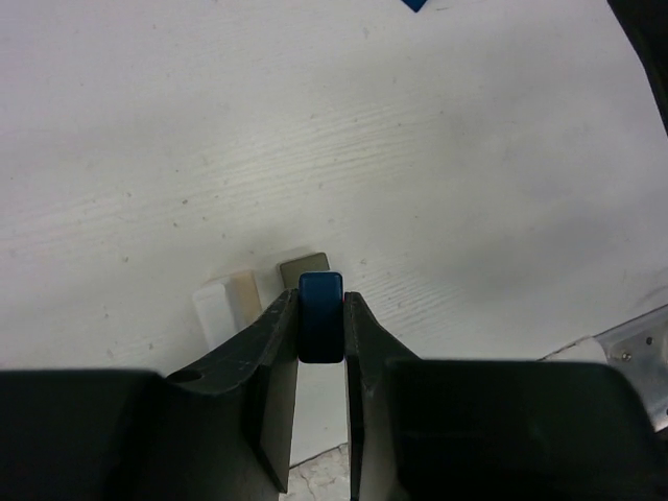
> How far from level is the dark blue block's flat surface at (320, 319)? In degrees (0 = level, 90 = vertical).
12°
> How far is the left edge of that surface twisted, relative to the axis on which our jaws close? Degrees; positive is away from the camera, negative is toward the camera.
-4
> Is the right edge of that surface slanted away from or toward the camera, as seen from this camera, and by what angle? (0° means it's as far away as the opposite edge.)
2° away
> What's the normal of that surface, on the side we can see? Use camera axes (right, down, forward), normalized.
[0.07, -0.19, -0.98]
